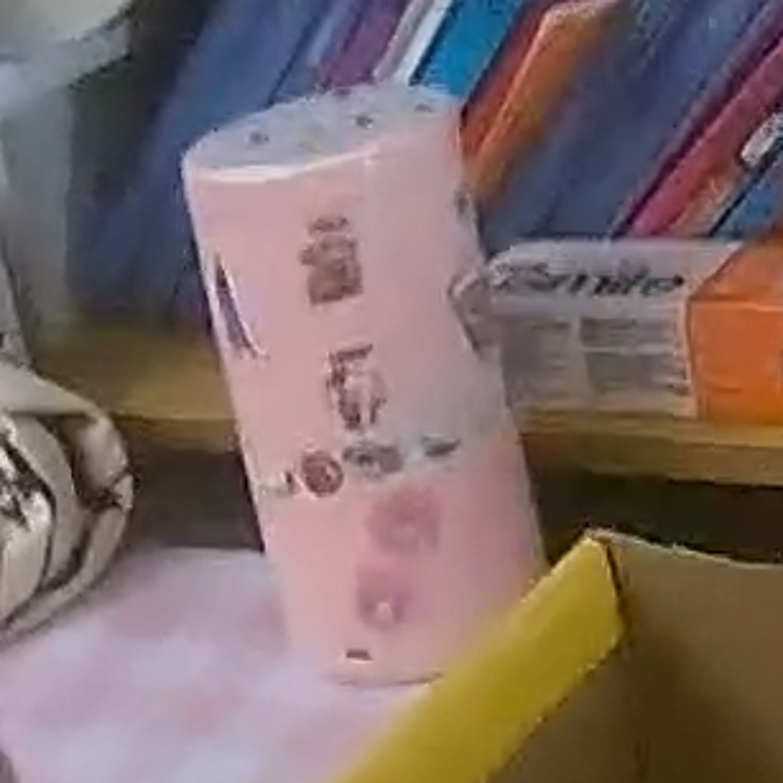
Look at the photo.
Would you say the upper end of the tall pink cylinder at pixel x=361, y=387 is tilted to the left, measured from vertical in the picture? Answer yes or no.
Yes.
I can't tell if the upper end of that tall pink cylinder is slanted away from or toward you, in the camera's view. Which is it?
Toward.
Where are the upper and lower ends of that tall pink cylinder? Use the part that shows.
x=295, y=99 and x=438, y=673
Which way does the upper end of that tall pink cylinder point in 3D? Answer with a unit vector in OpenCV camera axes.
[-0.24, -0.91, -0.35]
